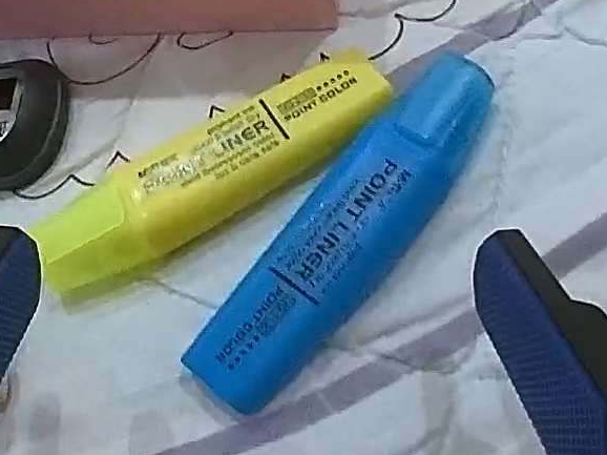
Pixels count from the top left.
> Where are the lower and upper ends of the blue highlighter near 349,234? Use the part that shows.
212,393 and 476,65
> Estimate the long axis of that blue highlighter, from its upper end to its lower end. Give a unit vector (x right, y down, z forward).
(-0.63, 0.76, -0.17)
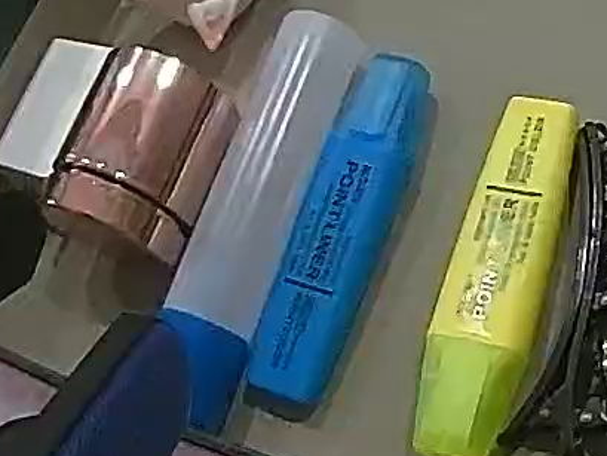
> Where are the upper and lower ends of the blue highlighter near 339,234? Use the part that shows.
408,58 and 276,411
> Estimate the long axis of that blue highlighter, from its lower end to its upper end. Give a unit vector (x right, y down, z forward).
(0.36, -0.91, 0.20)
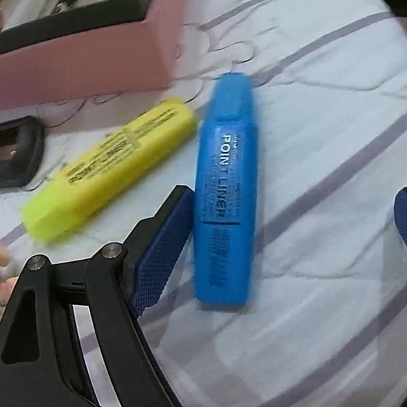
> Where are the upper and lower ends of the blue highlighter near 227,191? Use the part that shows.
237,72 and 224,308
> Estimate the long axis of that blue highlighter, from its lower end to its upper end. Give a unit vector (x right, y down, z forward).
(0.09, -0.97, 0.23)
